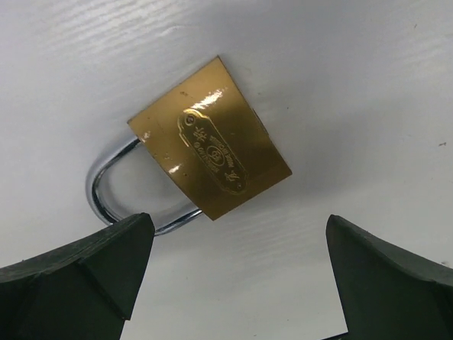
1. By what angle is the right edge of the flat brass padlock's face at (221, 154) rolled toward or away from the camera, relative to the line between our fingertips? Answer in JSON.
{"direction": "away", "degrees": 7}
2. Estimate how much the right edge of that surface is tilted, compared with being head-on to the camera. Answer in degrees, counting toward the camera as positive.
-2
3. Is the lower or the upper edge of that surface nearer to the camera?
The upper edge.
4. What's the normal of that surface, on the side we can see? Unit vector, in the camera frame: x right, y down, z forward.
[0.05, 0.44, -0.90]
